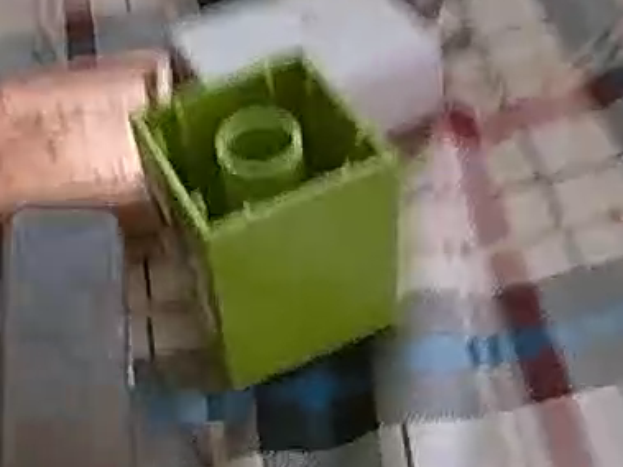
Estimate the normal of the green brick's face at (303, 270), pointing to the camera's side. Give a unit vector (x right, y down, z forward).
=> [0.44, 0.63, -0.64]
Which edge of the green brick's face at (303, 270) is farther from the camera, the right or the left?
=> Right.
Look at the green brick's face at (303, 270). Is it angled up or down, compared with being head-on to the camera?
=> Down.
